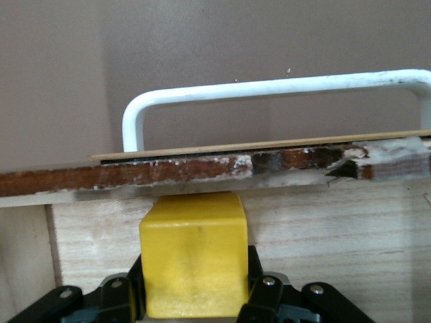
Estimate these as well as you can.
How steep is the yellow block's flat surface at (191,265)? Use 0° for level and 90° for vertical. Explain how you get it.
Normal (right, down, forward): [0.00, 0.05, -1.00]
Up: [-0.02, 0.14, -0.99]
Result: 5 deg

